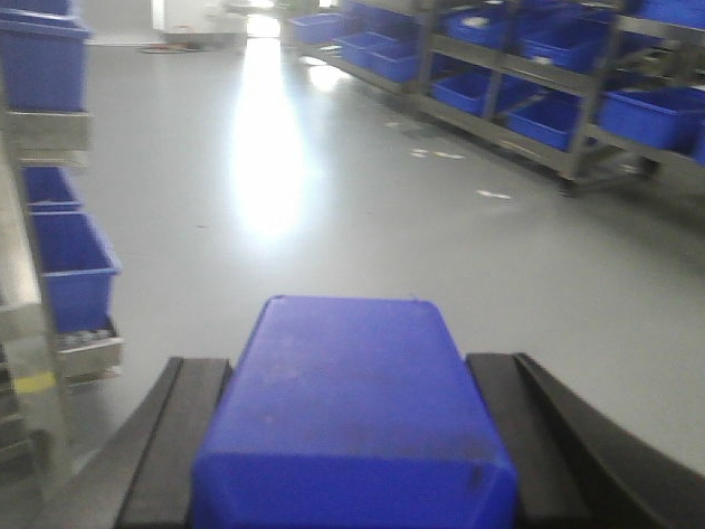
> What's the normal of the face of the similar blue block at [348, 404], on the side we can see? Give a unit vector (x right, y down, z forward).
[0.05, -0.93, -0.35]
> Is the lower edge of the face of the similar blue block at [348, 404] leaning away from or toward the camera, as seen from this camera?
toward
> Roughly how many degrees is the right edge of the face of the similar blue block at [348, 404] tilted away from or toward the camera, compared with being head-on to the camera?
4° away
